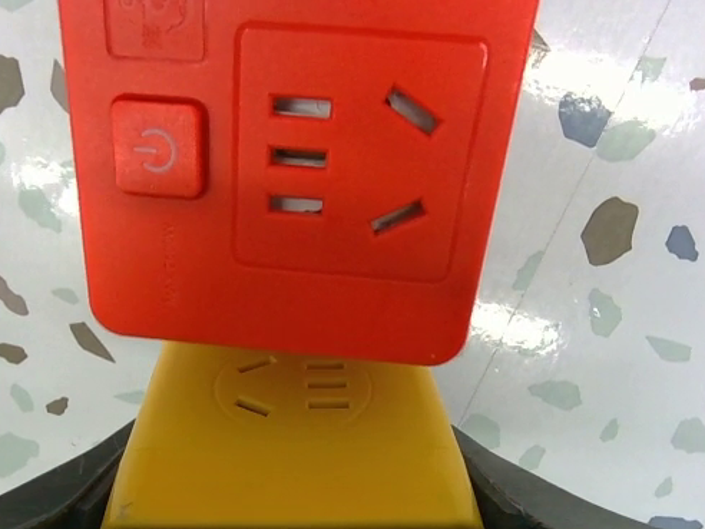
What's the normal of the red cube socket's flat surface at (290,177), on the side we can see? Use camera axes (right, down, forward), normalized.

[0.00, 0.29, -0.96]

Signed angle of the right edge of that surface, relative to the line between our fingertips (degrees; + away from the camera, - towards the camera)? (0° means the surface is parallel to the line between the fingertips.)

-5

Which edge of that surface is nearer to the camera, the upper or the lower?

Upper

